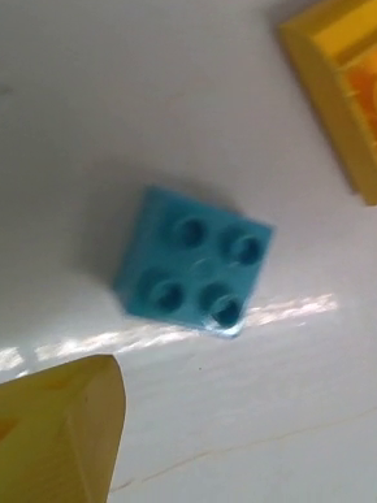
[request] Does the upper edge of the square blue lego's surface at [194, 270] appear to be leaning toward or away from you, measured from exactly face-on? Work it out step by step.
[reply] Normal (right, down, forward): (0.33, 0.19, -0.92)
Result: Toward.
